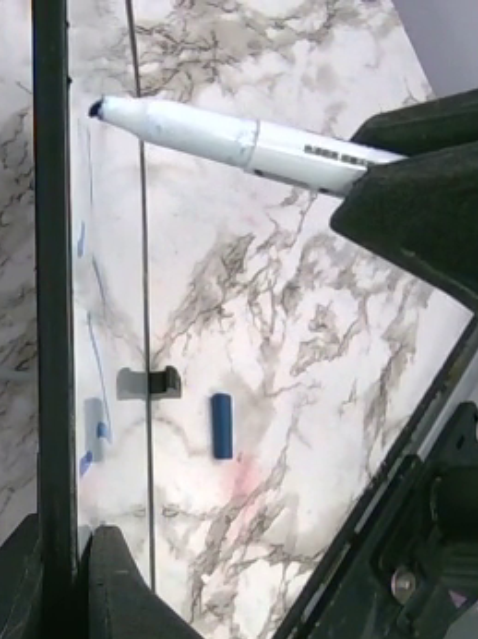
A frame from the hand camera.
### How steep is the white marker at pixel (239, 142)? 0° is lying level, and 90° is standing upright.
35°

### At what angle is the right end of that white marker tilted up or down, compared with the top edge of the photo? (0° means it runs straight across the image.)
down by 15°

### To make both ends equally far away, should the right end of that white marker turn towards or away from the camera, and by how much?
0°

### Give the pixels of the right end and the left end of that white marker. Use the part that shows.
(391, 183) and (91, 102)

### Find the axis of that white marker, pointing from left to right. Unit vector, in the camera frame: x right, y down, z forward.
(0.96, 0.29, 0.06)

